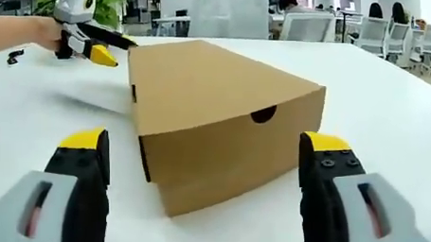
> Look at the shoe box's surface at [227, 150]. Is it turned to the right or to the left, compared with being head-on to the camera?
To the right
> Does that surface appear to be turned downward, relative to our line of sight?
Yep
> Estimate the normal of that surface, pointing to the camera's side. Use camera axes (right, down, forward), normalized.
[0.43, 0.48, -0.76]
